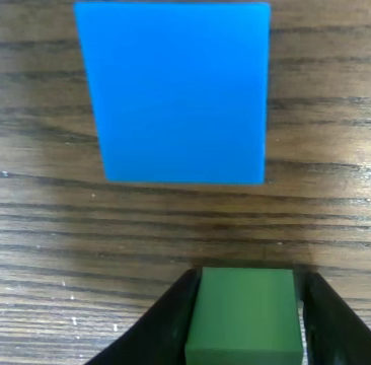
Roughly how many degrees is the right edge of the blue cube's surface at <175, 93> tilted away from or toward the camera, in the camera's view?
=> 14° toward the camera
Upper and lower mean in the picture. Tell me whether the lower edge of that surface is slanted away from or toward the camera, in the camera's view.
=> Away from the camera
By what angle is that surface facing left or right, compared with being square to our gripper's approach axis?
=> 1° left
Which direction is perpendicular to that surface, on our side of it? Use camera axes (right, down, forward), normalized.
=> (-0.20, 0.44, -0.87)
